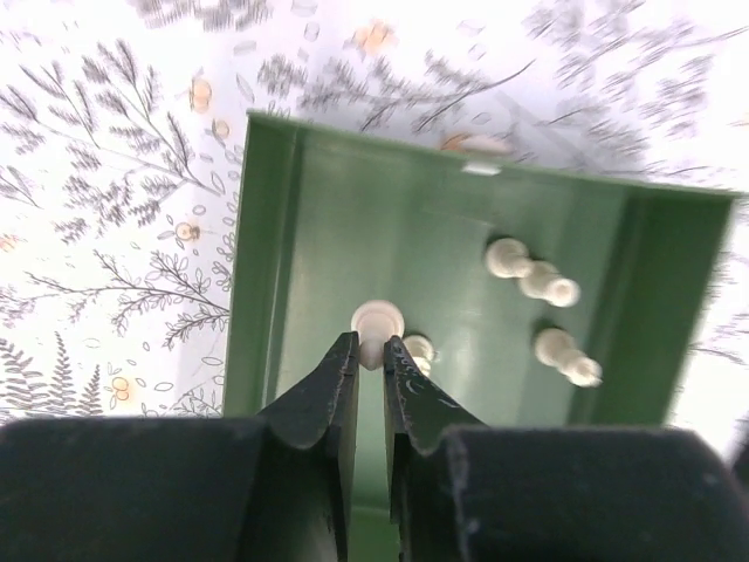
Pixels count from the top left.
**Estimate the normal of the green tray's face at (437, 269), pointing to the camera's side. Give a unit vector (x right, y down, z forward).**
(-0.03, 0.17, -0.99)

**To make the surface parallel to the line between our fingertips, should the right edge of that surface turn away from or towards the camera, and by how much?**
turn it away from the camera by 2°

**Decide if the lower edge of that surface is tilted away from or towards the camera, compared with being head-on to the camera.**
away from the camera

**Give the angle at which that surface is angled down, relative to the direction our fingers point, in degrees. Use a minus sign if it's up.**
-39

